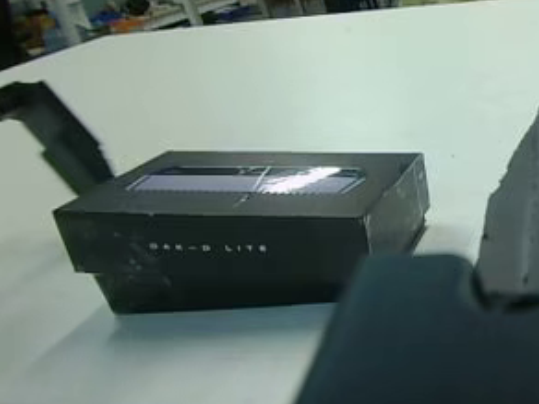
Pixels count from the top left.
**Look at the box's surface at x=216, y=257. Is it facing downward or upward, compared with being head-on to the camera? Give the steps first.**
Normal (right, down, forward): [-0.51, 0.42, -0.75]
Result: Down

